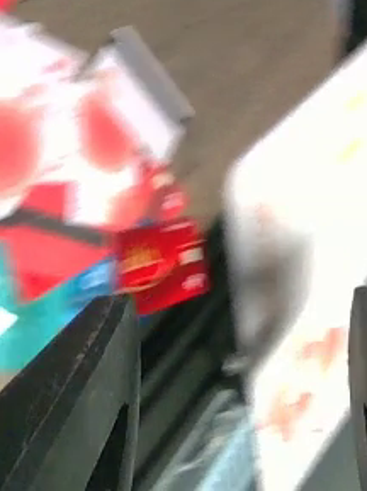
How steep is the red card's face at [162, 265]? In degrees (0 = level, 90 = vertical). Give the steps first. Normal (right, down, forward): x=0.77, y=-0.02, z=-0.63
Up: x=0.76, y=-0.01, z=-0.65
Result: 2 degrees
